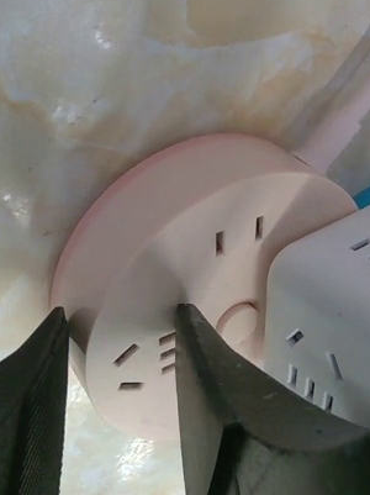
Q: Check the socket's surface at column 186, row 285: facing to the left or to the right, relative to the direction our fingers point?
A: Right.
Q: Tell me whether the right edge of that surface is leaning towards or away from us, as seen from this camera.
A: Away.
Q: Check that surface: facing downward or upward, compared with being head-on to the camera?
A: Down.
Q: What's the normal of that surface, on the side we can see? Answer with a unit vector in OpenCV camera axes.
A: [0.48, 0.50, -0.72]
